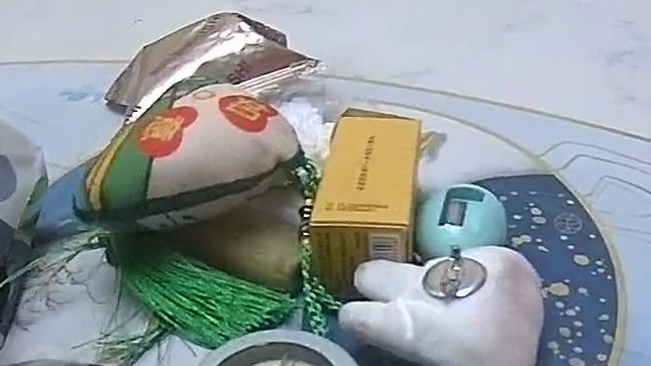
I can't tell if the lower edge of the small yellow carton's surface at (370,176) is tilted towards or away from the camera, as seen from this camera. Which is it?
Towards.
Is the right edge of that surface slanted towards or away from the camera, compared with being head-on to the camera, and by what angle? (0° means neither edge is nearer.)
Towards by 2 degrees.
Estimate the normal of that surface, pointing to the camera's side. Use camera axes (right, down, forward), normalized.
x=-0.06, y=-0.84, z=-0.55
